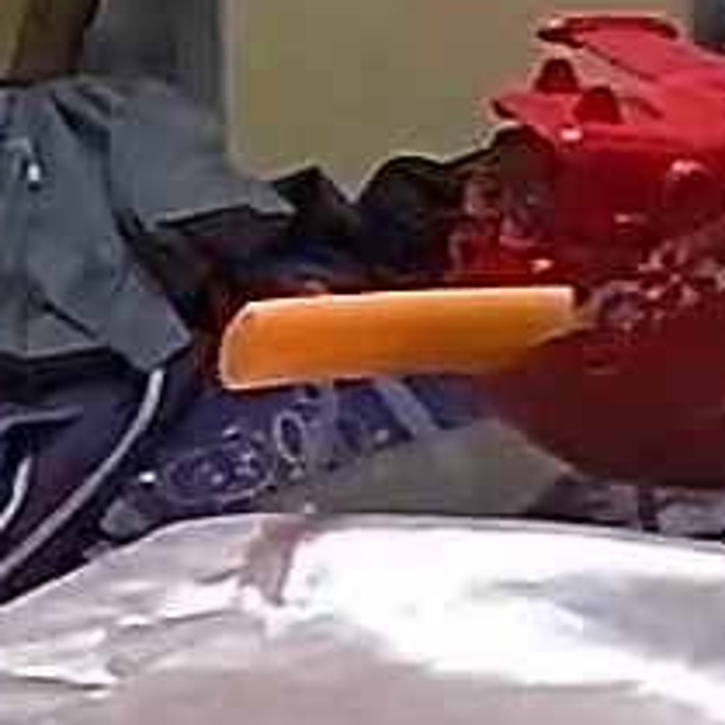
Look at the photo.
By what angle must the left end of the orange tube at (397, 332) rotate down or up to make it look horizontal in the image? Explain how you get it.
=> Ends: left (218, 349); right (576, 323)
Result: Turn it 4° up
